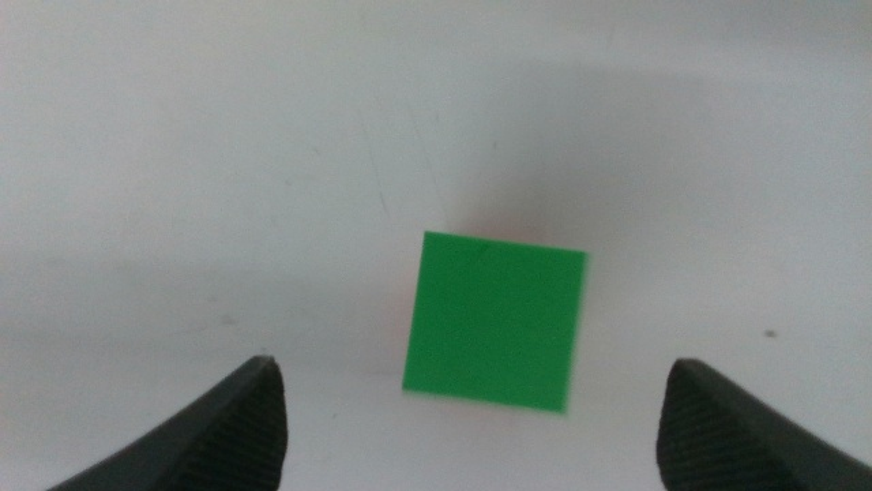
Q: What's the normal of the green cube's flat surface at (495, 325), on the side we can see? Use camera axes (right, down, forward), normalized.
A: [0.01, -0.03, -1.00]
